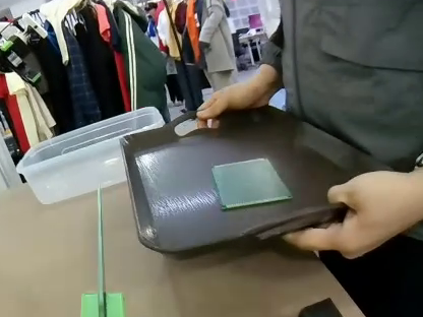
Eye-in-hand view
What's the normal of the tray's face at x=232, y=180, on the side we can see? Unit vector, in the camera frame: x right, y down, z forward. [-0.20, -0.89, -0.40]
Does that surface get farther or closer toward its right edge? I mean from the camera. closer
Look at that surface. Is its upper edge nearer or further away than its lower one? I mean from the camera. further away
